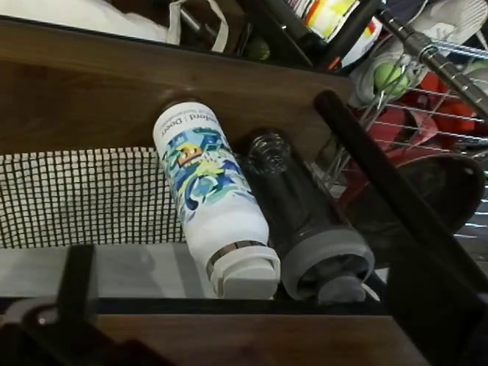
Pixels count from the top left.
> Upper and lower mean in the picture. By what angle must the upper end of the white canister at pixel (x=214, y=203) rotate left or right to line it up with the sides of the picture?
turn it 23° right
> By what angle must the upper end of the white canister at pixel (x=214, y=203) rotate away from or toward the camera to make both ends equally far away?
turn it 42° toward the camera
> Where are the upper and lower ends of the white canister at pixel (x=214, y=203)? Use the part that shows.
(x=172, y=105) and (x=256, y=302)
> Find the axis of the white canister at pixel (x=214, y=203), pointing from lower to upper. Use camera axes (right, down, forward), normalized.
(-0.33, -0.68, 0.66)
